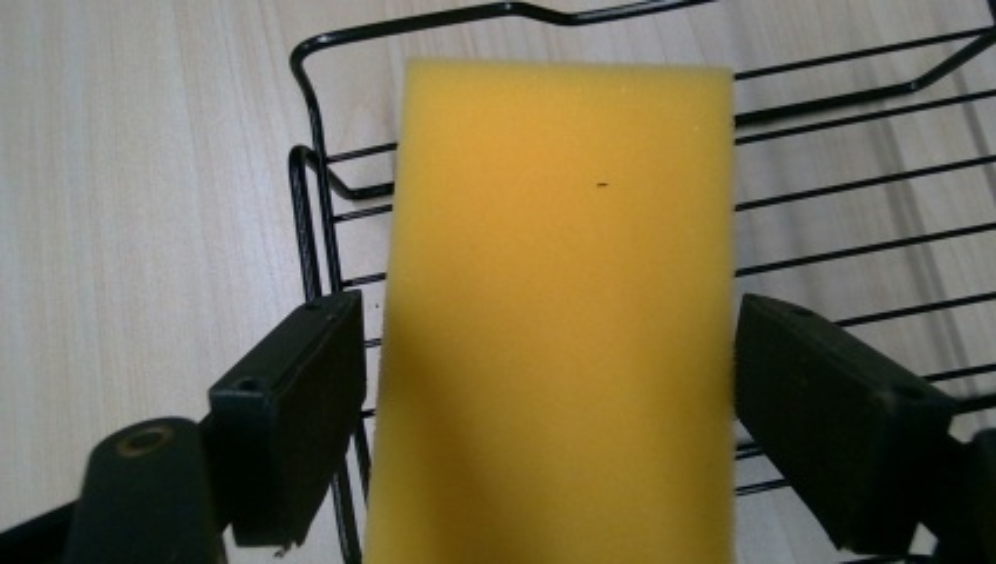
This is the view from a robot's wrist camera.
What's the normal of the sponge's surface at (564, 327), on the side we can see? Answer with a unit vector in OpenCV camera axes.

[-0.02, -0.14, -0.99]

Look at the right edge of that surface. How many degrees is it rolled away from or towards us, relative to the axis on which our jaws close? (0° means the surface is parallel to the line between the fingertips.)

2 deg towards

